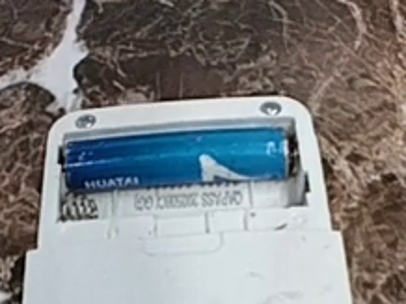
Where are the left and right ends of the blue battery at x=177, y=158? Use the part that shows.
x=64, y=168 and x=291, y=154
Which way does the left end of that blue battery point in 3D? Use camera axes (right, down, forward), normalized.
x=-1.00, y=0.06, z=0.05
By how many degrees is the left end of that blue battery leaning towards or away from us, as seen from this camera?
away from us by 5 degrees
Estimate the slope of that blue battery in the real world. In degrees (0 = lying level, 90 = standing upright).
0 degrees
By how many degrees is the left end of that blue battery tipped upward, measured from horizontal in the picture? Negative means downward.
-4
